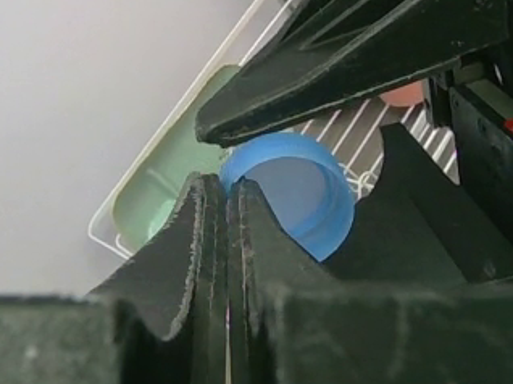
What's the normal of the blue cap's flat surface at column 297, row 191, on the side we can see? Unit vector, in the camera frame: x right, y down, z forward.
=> [0.14, 0.44, -0.88]
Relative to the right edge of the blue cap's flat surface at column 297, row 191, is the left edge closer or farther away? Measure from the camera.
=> closer
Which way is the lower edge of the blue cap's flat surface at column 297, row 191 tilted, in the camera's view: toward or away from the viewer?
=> away
